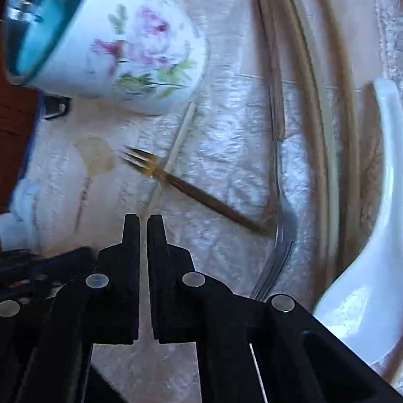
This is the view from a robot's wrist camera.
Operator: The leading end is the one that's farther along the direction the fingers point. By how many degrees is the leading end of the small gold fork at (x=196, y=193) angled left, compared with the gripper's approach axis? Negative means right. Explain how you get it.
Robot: Ends: left (x=122, y=150); right (x=269, y=236)
Axis, right to left (right, down, forward): (-0.72, -0.43, 0.55)
Fingers: (-0.21, -0.42, 0.88)
Result: 35
